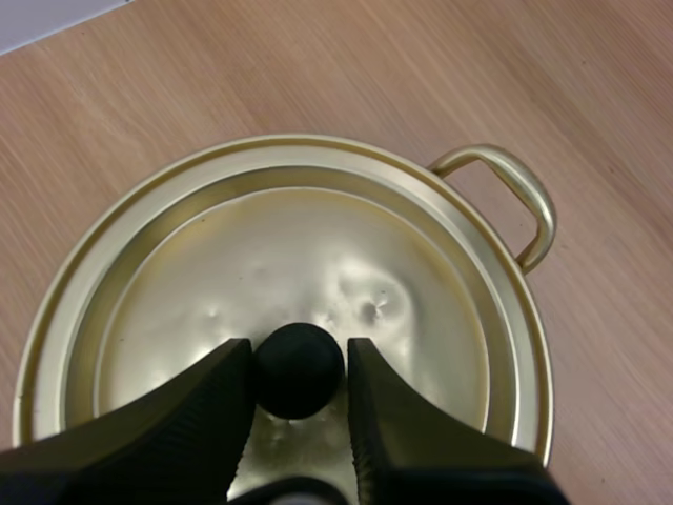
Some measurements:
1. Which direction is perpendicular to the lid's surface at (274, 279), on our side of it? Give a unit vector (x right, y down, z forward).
(0.06, -0.28, -0.96)
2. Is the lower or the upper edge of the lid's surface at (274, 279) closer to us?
lower
